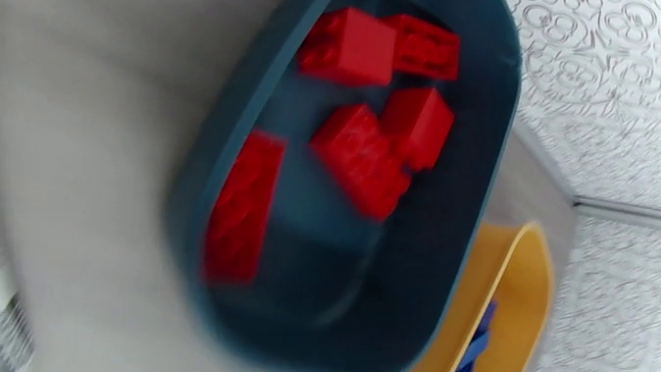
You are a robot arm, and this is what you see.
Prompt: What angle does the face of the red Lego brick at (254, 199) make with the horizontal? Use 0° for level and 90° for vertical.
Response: 4 degrees.

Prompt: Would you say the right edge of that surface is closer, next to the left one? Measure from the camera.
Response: Nope.

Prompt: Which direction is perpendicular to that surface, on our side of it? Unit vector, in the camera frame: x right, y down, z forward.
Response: (0.70, 0.06, -0.72)

